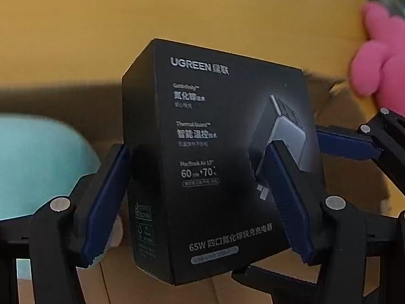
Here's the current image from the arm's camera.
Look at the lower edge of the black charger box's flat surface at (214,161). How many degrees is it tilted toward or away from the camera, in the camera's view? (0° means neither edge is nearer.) toward by 4 deg
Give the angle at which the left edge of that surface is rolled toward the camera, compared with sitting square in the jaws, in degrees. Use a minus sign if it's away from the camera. 30
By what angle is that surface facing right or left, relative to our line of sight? right by 35 deg
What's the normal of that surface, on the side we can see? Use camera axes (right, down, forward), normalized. x=0.53, y=-0.08, z=-0.84
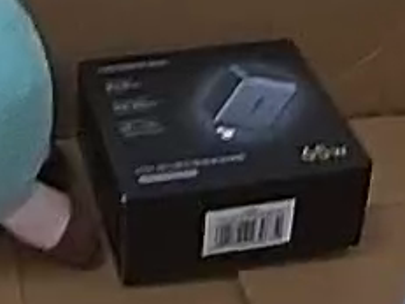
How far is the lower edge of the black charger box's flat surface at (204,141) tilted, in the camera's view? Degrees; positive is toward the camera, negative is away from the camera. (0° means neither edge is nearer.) 54
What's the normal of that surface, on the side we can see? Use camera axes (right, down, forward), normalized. x=0.05, y=-0.80, z=-0.59
